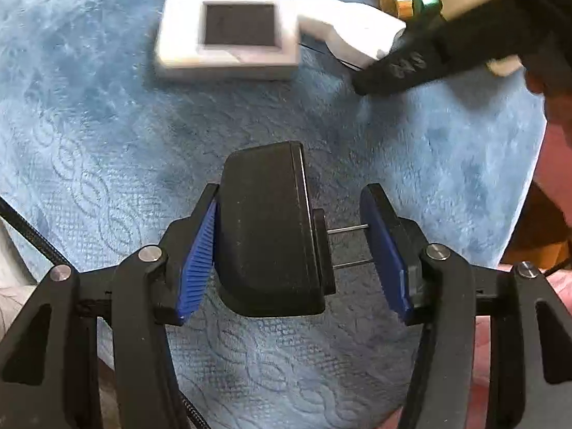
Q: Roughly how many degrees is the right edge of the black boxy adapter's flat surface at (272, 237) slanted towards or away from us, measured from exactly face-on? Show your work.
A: Normal (right, down, forward): x=-0.05, y=-0.17, z=-0.98
Result: towards by 5°
